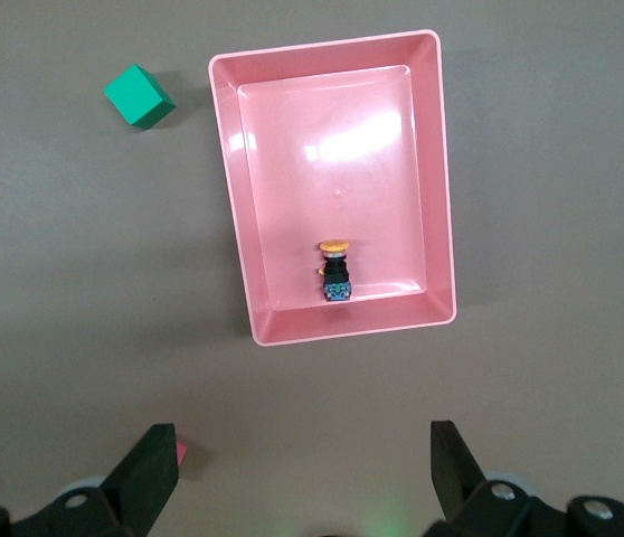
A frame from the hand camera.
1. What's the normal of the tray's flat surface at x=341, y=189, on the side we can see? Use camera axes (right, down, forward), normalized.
x=-0.03, y=0.23, z=-0.97
